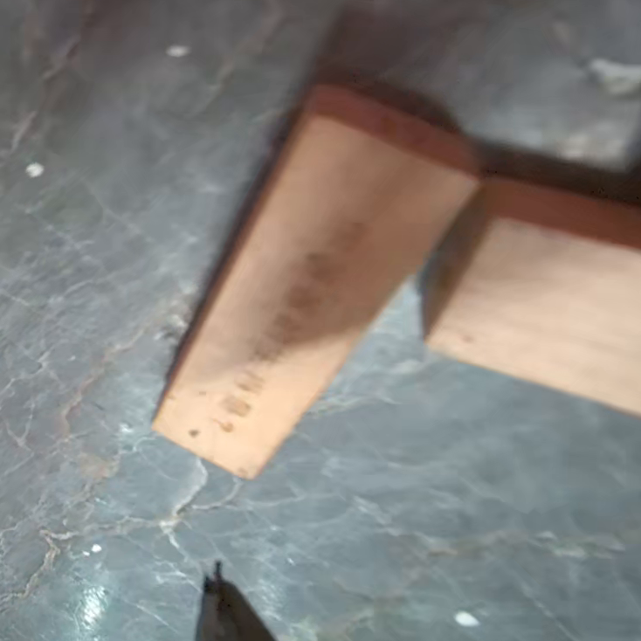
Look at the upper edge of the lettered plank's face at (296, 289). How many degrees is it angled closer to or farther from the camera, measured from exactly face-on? closer to the camera by 34°
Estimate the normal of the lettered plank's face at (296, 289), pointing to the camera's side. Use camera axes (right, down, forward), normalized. (-0.06, 0.60, -0.80)
